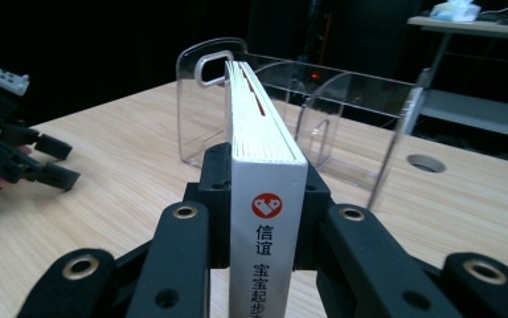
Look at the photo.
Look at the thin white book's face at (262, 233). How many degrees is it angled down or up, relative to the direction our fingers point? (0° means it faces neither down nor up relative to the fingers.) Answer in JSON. {"direction": "down", "degrees": 3}
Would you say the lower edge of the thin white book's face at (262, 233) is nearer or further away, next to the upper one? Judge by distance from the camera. Further away.
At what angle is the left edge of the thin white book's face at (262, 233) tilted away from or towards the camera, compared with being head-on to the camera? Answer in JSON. {"direction": "towards", "degrees": 8}
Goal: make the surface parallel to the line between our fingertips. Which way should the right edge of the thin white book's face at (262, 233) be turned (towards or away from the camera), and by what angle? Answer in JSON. {"turn": "none", "degrees": 0}
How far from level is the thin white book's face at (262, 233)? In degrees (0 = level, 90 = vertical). 79°.
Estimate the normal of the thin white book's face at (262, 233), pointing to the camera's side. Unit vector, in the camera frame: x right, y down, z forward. [0.09, 0.36, -0.93]
